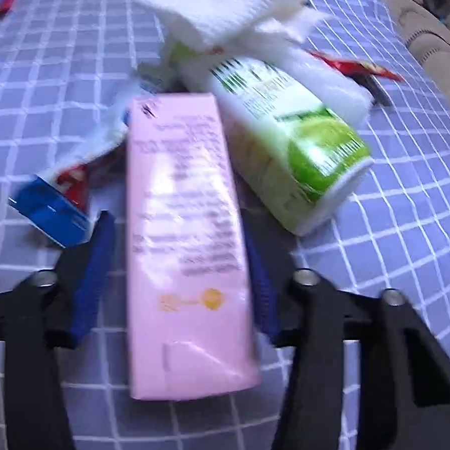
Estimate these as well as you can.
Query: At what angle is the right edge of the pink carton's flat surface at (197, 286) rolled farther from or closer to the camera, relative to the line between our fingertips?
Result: Closer by 1°.
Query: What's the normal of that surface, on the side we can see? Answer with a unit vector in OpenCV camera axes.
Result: [0.15, -0.31, -0.94]
